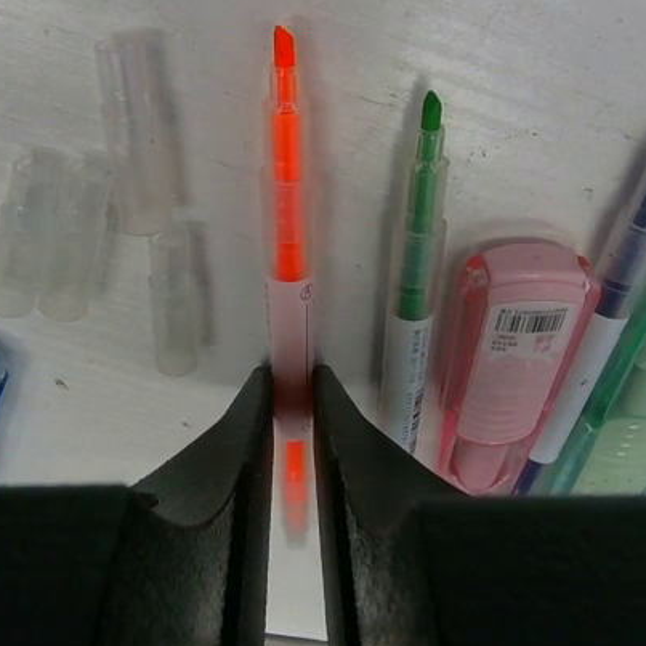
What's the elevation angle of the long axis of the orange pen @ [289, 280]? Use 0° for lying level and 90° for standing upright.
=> 2°
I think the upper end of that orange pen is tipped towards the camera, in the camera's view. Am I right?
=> yes
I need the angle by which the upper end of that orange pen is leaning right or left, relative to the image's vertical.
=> left by 1°
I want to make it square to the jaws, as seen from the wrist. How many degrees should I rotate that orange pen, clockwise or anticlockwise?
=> turn it clockwise by 1°
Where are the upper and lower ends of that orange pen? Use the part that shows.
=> [283, 26] and [295, 531]
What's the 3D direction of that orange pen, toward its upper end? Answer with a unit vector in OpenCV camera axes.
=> x=0.01, y=-0.78, z=-0.62
